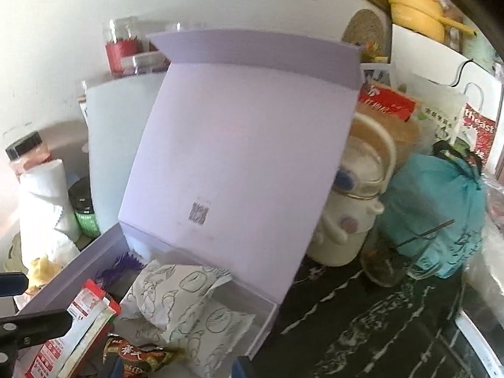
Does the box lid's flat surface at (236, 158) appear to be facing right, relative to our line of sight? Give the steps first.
Normal (right, down, forward): x=-0.32, y=-0.16, z=-0.93
Result: no
